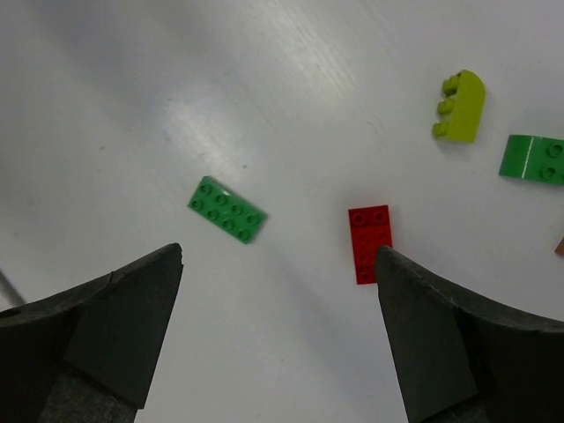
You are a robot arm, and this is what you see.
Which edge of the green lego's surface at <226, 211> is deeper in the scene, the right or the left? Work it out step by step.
Normal (right, down, forward): (-0.14, 0.15, -0.98)
Result: The left edge
